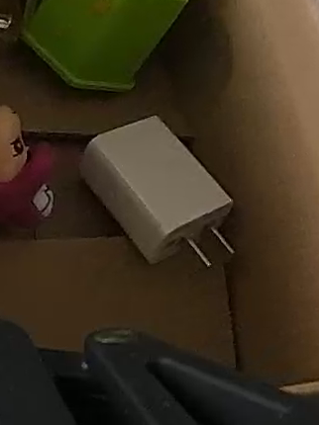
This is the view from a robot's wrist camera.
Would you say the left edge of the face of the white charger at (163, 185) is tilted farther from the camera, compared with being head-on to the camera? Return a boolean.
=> false
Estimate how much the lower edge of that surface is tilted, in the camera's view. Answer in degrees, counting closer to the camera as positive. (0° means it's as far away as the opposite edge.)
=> 45
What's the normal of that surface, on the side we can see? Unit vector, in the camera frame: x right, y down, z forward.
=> x=0.23, y=-0.66, z=-0.72
